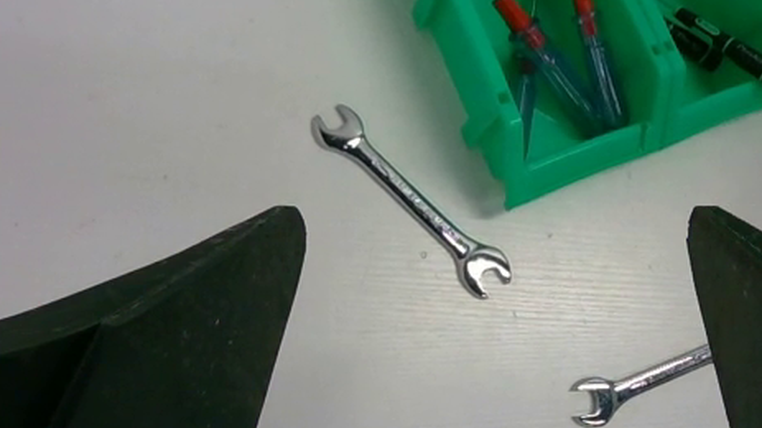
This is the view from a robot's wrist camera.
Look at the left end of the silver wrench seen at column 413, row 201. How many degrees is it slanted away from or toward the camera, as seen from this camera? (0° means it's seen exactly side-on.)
1° away
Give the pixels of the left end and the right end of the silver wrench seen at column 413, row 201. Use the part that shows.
column 322, row 110 and column 503, row 289
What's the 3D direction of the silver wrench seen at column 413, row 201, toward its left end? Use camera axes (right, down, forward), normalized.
x=-0.71, y=-0.71, z=0.04
